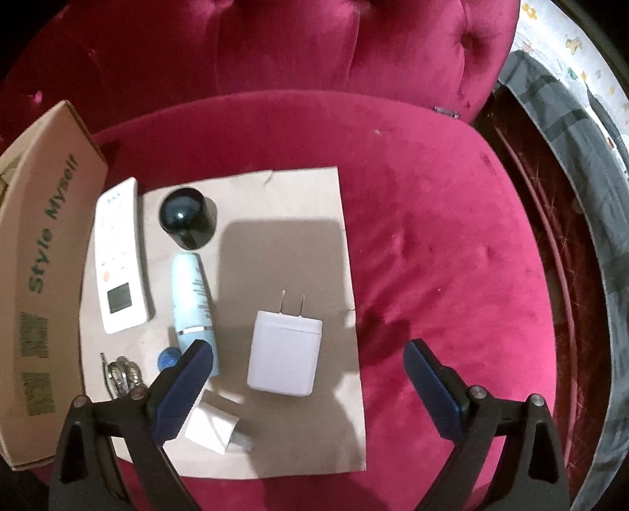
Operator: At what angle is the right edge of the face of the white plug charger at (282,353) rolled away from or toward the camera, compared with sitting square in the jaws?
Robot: 3° away
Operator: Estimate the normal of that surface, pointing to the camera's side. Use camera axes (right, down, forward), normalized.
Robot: x=0.07, y=-0.26, z=-0.96
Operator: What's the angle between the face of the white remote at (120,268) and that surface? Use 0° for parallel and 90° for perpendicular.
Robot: 2°
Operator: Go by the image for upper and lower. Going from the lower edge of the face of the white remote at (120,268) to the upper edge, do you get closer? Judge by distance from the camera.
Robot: No
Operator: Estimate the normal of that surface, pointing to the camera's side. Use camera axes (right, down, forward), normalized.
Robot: x=0.11, y=-0.26, z=-0.96
